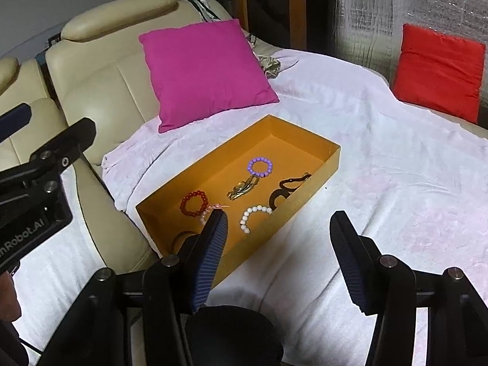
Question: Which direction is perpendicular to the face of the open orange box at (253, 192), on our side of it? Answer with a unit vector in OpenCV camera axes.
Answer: (-0.18, -0.68, -0.71)

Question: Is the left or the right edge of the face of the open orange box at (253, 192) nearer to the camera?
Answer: The right edge.

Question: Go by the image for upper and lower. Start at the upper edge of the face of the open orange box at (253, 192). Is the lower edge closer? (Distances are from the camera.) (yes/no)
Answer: Yes.

